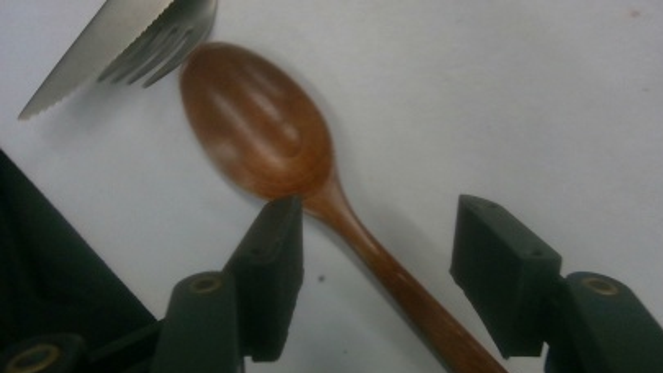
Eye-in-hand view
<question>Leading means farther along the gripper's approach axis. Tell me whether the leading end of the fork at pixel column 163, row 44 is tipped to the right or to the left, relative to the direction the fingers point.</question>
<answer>right</answer>
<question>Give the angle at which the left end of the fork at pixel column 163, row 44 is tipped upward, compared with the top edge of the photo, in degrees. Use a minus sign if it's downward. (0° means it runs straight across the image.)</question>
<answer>-32</answer>
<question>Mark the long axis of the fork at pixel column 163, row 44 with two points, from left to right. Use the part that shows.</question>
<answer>column 101, row 83 and column 221, row 7</answer>
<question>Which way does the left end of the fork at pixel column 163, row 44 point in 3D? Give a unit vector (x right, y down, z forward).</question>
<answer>[-0.76, 0.62, -0.18]</answer>
